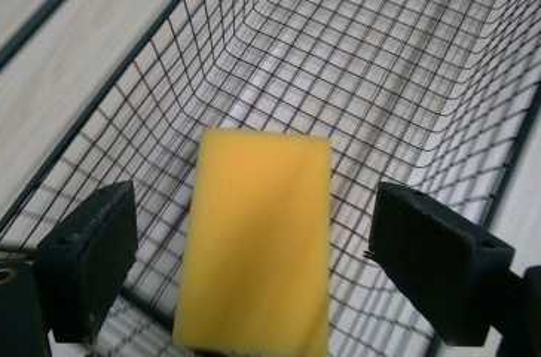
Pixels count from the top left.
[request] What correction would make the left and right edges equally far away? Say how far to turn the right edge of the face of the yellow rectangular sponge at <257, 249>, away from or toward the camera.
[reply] turn it toward the camera by 4 degrees
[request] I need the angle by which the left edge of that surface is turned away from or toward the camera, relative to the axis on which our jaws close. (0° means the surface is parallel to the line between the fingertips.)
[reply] away from the camera by 2 degrees
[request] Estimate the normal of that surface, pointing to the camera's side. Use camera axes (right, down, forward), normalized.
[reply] x=0.10, y=-0.30, z=-0.95
